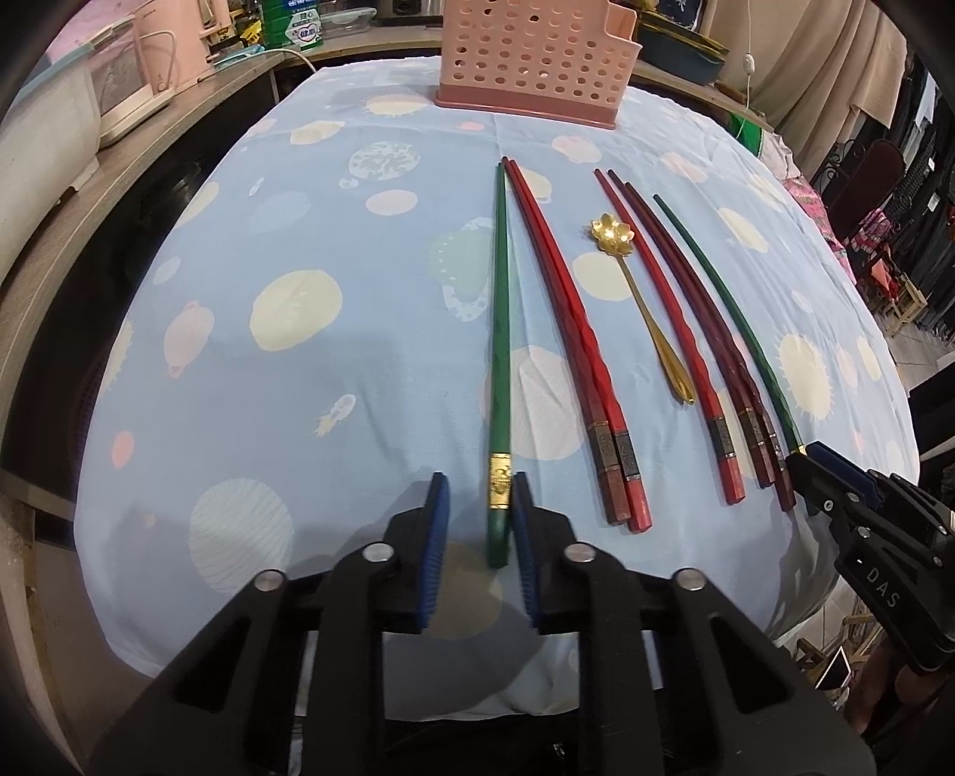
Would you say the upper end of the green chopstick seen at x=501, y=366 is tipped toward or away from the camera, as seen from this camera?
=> Away from the camera
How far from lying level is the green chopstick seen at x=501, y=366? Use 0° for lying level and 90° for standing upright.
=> 1°
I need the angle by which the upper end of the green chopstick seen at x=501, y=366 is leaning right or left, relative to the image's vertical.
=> Right by 1°
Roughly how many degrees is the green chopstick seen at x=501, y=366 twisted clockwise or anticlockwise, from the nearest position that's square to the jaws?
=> Clockwise by 3°
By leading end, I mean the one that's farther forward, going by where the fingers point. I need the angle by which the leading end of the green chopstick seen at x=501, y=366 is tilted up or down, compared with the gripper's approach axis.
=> Up by 47°
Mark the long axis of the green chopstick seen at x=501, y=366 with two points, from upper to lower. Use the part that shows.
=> x=500, y=165 and x=496, y=569
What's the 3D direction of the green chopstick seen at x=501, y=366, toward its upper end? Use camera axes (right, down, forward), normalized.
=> (0.04, -0.89, 0.46)
